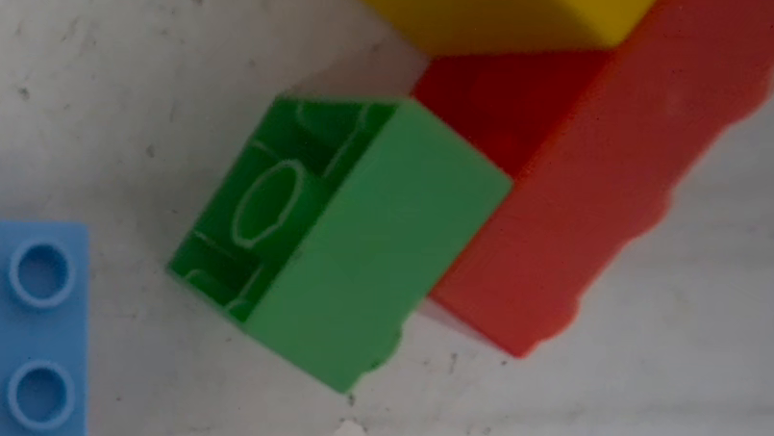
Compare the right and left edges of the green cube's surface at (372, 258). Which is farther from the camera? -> Right.
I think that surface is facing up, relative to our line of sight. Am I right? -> No.
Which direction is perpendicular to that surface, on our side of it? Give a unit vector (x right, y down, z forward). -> (0.53, 0.19, -0.83)
